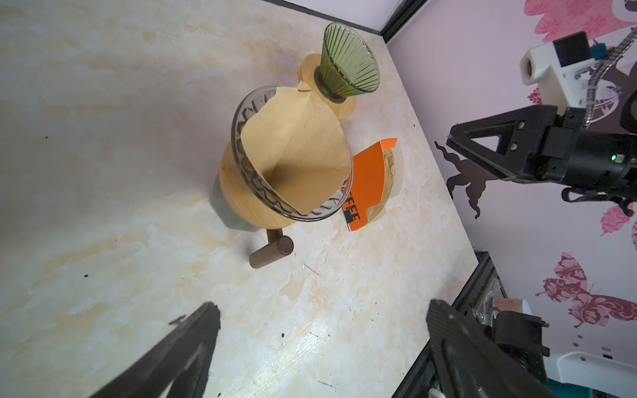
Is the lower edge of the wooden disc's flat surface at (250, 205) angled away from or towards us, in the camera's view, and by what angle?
towards by 11°
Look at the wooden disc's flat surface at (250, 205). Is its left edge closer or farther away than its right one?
closer
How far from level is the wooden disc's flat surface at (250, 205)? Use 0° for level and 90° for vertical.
5°
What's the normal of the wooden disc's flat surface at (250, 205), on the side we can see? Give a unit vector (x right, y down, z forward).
(0.50, -0.21, -0.84)
